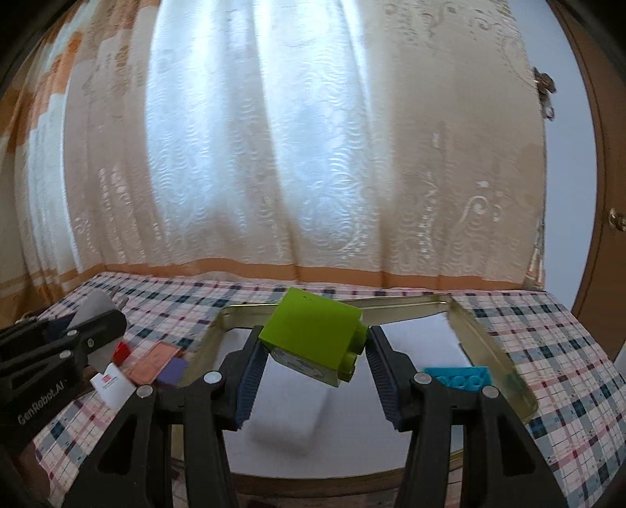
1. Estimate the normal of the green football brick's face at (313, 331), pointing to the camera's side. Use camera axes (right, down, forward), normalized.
[-0.12, -0.65, -0.75]
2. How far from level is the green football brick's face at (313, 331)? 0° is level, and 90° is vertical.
28°
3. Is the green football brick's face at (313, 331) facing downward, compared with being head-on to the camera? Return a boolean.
false
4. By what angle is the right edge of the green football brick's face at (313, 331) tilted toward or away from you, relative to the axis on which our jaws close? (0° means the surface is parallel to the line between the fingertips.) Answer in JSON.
{"direction": "toward", "degrees": 6}
